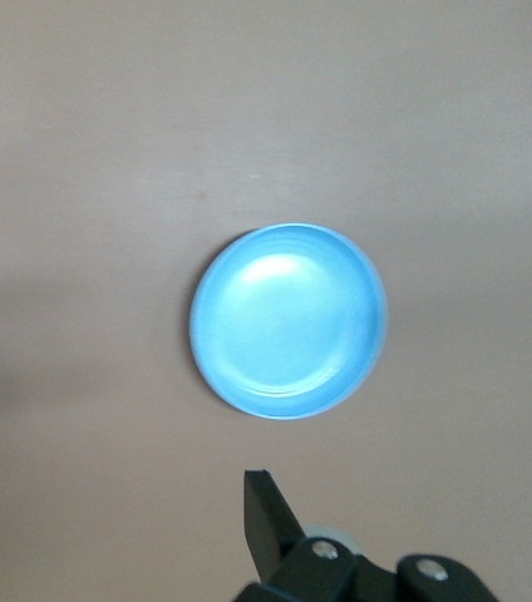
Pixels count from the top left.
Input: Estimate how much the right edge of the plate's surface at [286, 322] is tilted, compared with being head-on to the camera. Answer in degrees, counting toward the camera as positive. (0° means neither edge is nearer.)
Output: -23
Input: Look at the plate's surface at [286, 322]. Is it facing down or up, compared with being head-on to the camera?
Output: Down
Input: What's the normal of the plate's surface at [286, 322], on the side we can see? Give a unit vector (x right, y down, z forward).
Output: (0.35, 0.10, -0.93)
